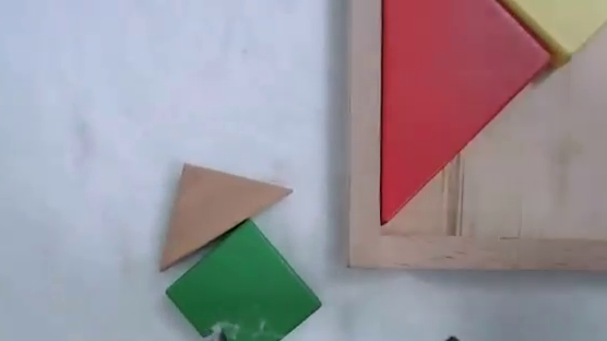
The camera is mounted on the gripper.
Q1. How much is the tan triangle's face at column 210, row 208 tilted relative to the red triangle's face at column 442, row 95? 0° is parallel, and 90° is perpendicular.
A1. 1 degree

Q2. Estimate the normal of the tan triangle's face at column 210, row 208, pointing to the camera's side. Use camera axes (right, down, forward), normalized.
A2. [0.04, -0.14, -0.99]

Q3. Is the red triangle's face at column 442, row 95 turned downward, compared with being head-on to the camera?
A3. nope

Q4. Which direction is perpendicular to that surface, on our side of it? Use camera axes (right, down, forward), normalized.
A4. [0.02, -0.13, -0.99]

